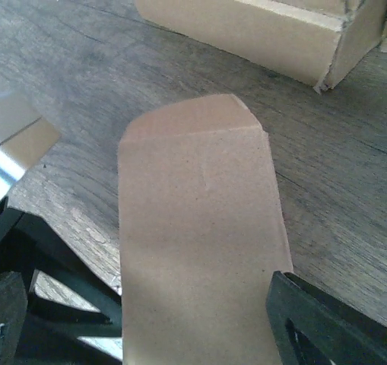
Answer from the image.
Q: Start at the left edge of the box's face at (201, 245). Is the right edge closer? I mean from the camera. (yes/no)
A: yes
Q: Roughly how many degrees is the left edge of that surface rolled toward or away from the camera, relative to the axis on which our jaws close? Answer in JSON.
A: {"direction": "away", "degrees": 21}
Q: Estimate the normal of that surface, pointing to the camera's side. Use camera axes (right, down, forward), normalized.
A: [-0.21, -0.24, -0.95]
